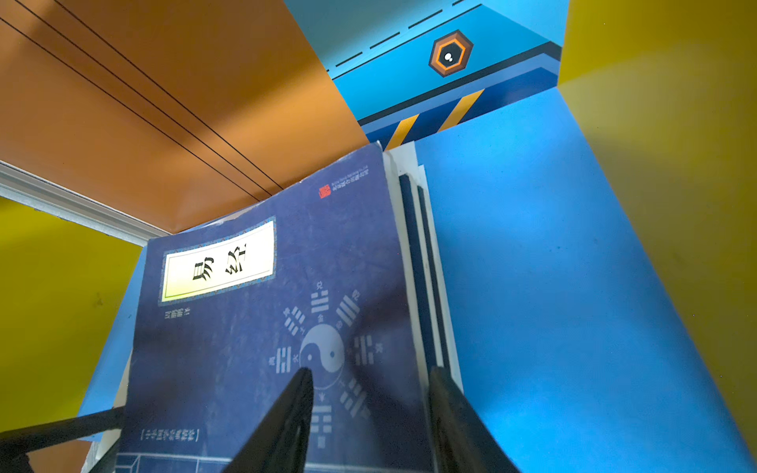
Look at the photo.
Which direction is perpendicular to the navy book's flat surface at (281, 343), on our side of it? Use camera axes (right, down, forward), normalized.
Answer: x=-0.43, y=-0.29, z=-0.85
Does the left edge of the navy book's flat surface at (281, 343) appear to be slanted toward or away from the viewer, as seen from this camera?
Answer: away
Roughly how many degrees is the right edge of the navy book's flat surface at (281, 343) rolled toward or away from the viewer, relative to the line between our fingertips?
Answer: 28 deg toward
